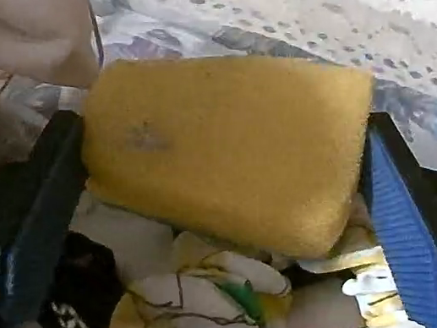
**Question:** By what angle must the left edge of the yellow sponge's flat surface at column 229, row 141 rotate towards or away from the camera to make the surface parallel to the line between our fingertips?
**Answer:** turn it 8 deg towards the camera

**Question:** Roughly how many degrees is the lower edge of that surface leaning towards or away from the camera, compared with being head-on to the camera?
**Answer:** 19 deg towards

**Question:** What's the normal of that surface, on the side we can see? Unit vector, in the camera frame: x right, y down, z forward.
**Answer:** x=-0.15, y=-0.28, z=-0.95

